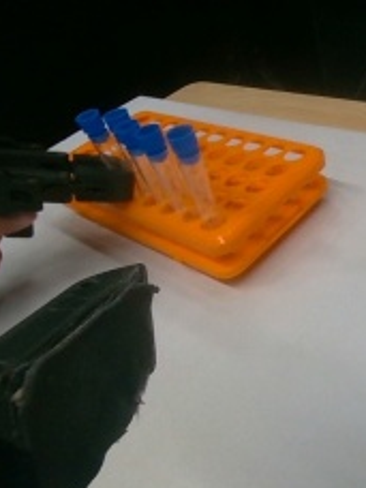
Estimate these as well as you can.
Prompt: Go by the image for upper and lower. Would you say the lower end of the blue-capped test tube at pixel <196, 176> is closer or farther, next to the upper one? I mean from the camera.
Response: farther

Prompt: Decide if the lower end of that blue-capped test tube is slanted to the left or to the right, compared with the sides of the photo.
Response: to the right

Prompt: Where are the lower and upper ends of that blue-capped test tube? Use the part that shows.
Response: <213, 224> and <178, 125>

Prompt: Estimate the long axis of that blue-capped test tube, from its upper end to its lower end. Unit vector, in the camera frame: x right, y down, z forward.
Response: x=0.28, y=0.65, z=0.71

